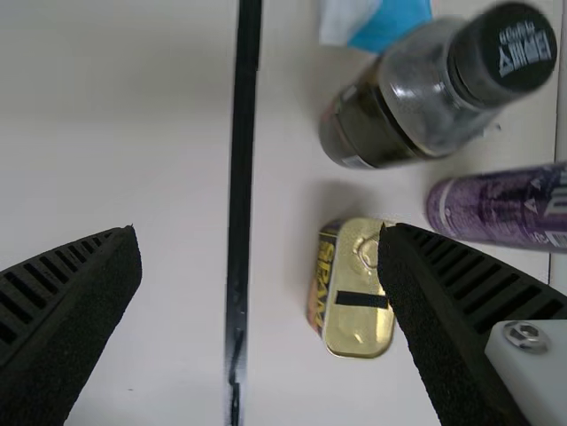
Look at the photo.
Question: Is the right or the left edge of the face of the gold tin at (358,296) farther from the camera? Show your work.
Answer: Normal (right, down, forward): x=0.18, y=-0.02, z=-0.98
Result: Right

